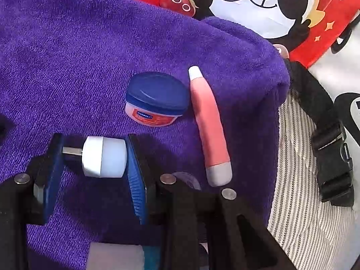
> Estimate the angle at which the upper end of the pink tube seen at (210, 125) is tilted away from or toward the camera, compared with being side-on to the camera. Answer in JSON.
{"direction": "away", "degrees": 15}
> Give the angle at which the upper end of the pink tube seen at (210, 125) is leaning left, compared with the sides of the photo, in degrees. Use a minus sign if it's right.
14
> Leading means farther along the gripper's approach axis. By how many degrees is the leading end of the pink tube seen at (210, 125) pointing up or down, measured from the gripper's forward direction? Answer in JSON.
{"direction": "up", "degrees": 45}
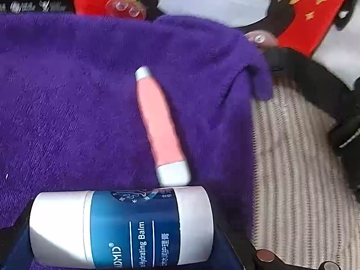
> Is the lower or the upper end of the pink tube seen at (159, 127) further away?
upper
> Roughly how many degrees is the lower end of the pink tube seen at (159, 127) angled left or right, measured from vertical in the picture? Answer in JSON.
{"direction": "right", "degrees": 18}
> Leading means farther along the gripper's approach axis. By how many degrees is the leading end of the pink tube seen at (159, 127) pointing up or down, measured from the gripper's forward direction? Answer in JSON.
{"direction": "up", "degrees": 46}
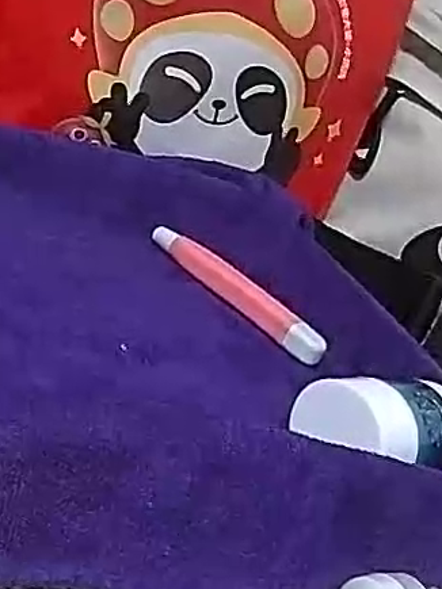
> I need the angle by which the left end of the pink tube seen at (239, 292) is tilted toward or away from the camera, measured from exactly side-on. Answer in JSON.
{"direction": "away", "degrees": 23}
